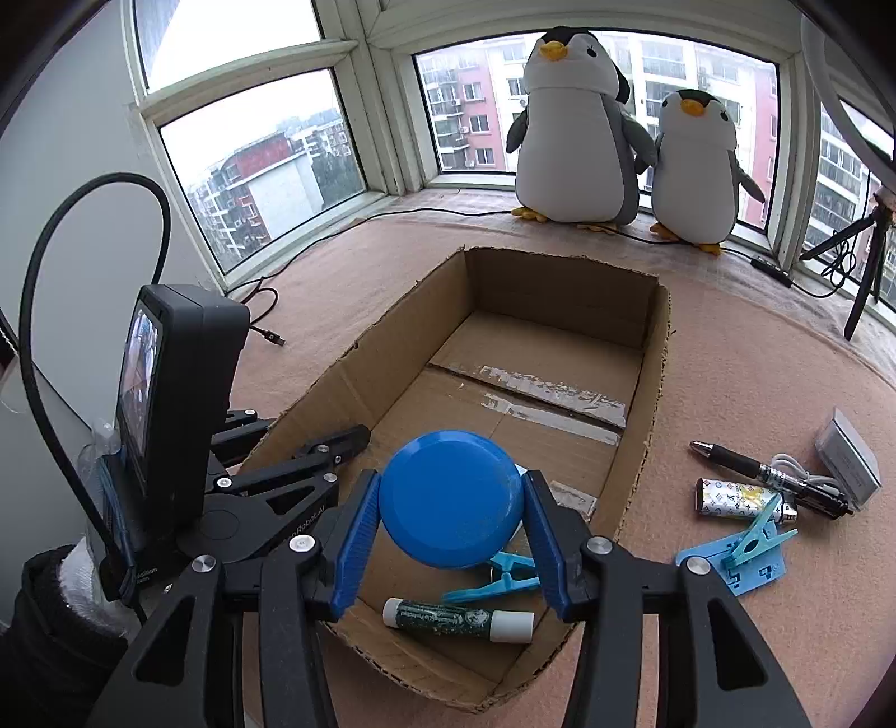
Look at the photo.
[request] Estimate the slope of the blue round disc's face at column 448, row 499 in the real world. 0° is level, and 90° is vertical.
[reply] 15 deg
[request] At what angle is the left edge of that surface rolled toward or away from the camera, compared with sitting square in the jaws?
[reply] 2 deg away from the camera
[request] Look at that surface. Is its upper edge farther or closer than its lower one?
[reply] Farther
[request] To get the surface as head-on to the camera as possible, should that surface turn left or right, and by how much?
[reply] Turn it 2 deg right
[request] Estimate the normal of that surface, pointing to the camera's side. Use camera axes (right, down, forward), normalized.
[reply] x=-0.04, y=-0.55, z=-0.83
